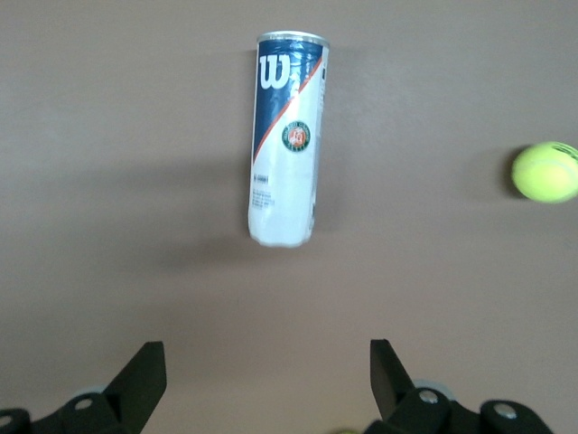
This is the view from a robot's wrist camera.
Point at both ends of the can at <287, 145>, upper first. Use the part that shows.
<295, 31> and <281, 247>
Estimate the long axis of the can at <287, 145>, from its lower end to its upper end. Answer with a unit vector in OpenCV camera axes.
x=0.07, y=-0.97, z=-0.24
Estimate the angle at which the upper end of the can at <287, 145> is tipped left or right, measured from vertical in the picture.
4° right.
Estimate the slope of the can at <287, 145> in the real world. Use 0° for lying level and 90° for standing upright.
1°.
